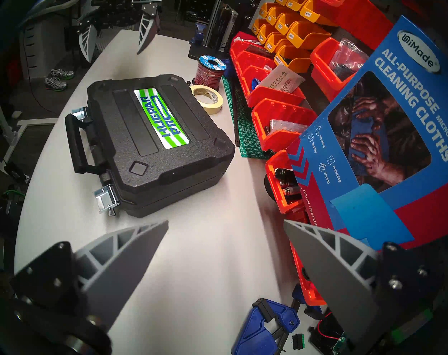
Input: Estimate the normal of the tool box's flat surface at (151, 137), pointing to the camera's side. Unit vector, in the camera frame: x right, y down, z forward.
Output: [0.33, -0.51, -0.80]
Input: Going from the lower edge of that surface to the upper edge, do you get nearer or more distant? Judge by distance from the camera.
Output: More distant.
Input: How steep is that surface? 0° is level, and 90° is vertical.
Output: 0°.
